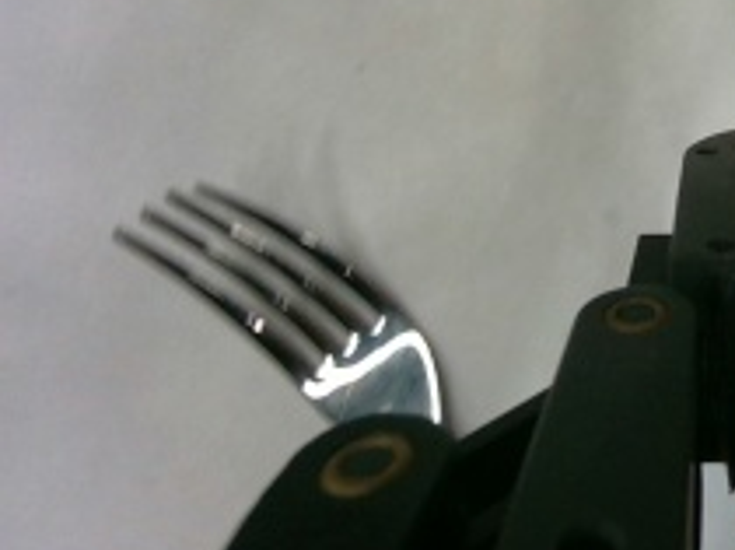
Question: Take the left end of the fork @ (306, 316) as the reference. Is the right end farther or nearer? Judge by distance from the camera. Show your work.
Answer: Ends: right (441, 423); left (157, 197)
Axis, left to right (right, down, forward): x=0.74, y=0.66, z=-0.15
Result: nearer

